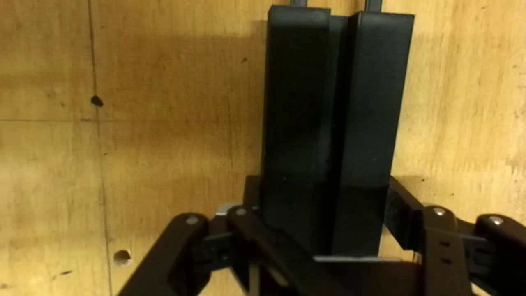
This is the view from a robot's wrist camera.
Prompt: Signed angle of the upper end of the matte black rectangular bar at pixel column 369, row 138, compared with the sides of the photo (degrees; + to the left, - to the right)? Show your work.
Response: Ends: upper column 384, row 10; lower column 355, row 258
Result: -7

